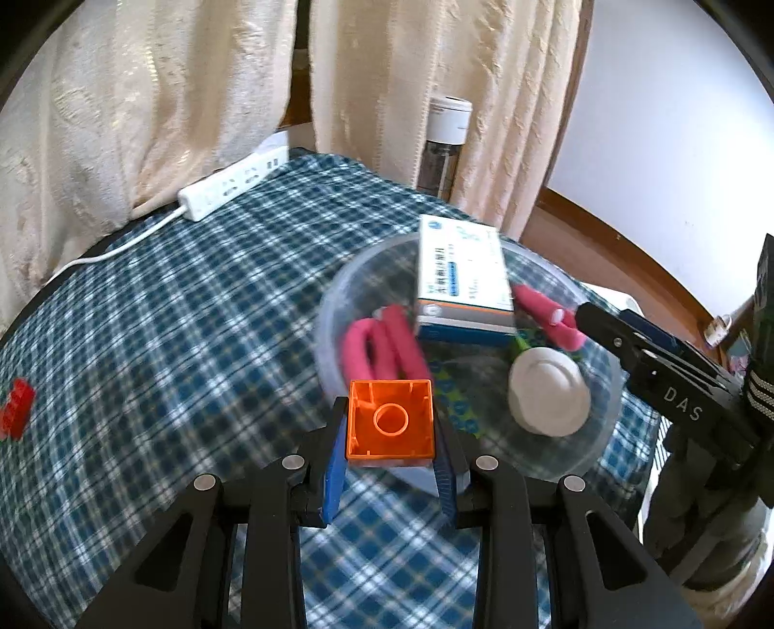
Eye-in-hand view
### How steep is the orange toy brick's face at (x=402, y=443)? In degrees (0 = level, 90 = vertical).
9°

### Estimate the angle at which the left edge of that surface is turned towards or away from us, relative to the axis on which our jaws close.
away by 3°

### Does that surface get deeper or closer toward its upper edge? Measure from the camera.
deeper

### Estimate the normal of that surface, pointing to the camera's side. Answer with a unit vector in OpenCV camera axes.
(-0.03, -0.56, -0.83)

